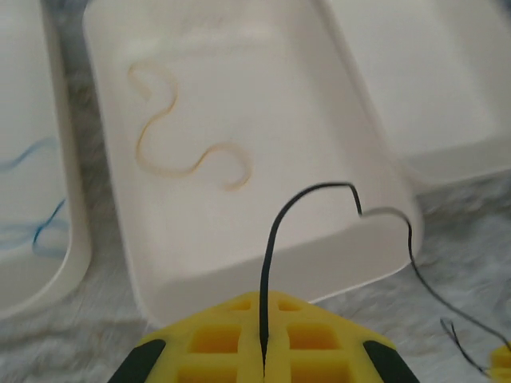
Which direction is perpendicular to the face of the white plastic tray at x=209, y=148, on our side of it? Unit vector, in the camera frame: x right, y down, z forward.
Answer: [0.16, -0.34, -0.93]
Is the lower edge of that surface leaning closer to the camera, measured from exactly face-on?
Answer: yes
